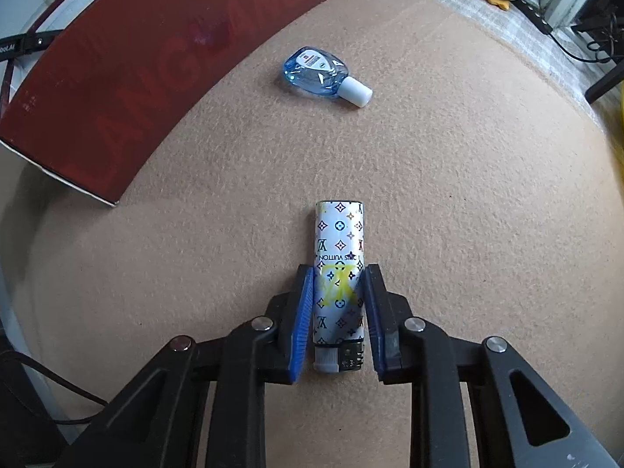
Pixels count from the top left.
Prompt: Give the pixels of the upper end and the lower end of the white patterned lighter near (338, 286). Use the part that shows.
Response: (339, 200) and (336, 372)

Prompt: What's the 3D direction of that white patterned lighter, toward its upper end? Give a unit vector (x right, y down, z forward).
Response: x=0.03, y=-0.99, z=0.15

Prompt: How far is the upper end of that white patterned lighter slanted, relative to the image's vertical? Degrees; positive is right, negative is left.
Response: 1

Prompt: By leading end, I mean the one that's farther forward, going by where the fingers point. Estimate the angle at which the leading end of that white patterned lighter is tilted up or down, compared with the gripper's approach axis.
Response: up by 60°

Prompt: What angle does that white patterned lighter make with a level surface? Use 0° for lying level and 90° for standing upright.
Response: 2°

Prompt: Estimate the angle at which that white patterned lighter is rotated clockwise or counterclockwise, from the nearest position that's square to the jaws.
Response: clockwise by 1°

